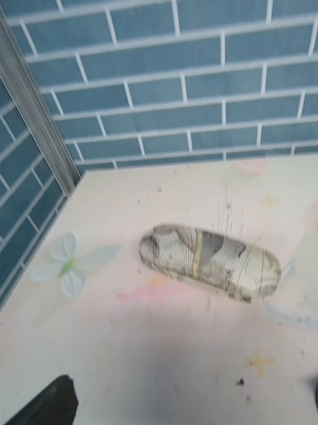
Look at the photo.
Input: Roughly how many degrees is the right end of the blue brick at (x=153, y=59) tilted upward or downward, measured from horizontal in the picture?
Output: 8 degrees upward
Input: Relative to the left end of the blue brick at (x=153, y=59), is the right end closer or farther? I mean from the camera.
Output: closer
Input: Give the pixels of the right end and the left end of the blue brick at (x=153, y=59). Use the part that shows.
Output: (x=220, y=50) and (x=84, y=69)
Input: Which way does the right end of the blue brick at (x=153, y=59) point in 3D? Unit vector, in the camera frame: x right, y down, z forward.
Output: (0.96, -0.05, -0.28)
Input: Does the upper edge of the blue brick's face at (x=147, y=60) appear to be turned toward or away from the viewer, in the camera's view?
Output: toward the viewer
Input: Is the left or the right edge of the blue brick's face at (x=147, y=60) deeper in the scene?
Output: the left edge
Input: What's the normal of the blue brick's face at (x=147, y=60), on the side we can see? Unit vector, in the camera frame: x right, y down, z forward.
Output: (-0.18, 0.65, -0.74)
